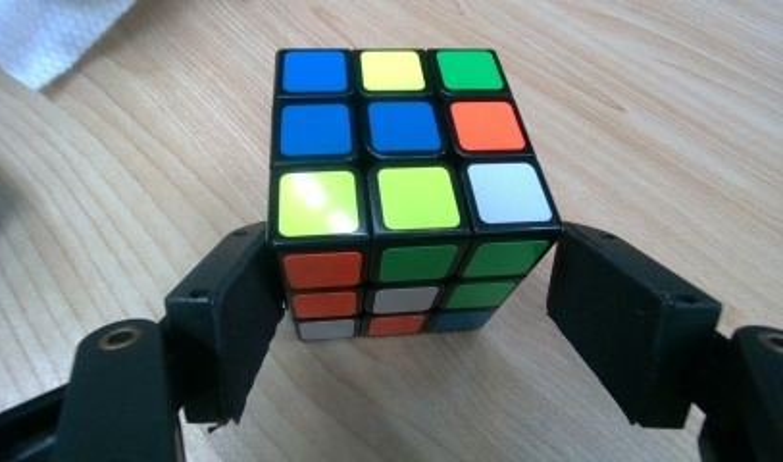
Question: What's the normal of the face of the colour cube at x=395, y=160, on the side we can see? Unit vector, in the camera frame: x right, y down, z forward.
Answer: (0.08, -0.48, -0.87)

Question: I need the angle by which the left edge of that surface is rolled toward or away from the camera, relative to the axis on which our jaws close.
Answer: 2 degrees toward

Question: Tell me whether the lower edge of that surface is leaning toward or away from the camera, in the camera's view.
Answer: toward

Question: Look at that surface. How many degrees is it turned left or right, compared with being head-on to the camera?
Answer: 6 degrees right

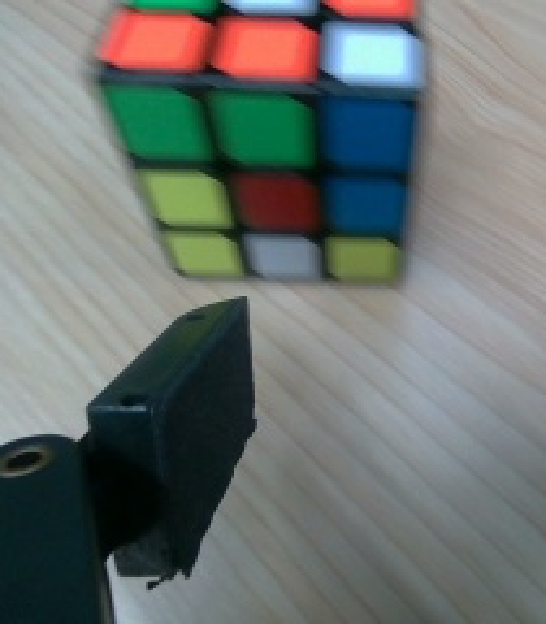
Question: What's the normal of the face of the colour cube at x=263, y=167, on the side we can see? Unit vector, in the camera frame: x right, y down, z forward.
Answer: (-0.10, 0.85, -0.52)

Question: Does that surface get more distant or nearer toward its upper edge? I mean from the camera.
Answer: nearer

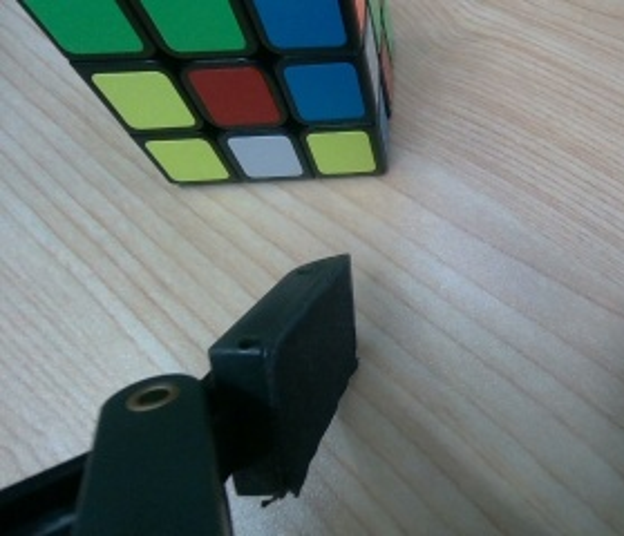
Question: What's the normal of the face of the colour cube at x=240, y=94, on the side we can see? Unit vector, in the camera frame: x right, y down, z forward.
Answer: (-0.06, 0.87, -0.48)

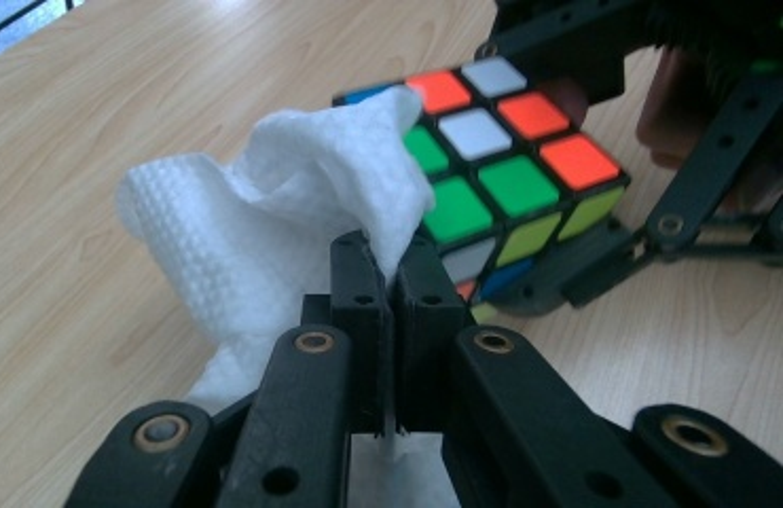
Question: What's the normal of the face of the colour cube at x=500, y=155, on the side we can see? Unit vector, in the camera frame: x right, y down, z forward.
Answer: (0.09, -0.56, -0.82)

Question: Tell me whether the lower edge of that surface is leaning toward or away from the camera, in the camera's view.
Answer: toward

